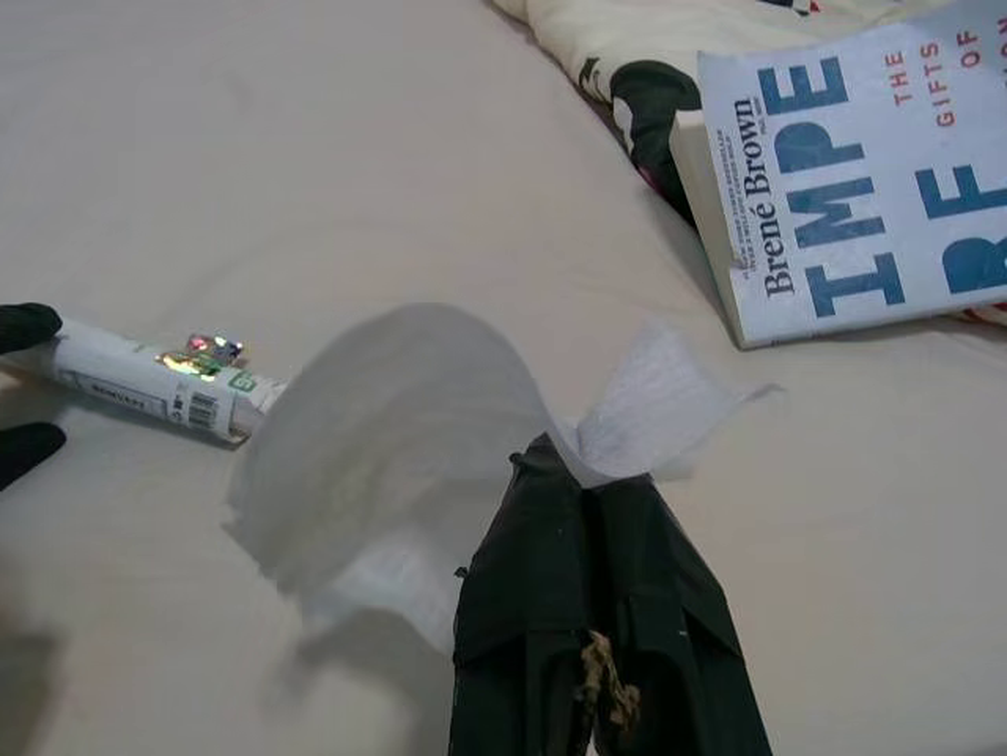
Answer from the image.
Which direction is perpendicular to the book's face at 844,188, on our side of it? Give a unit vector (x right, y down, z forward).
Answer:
(-0.09, -0.14, -0.99)
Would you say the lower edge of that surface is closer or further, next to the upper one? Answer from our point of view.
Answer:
closer
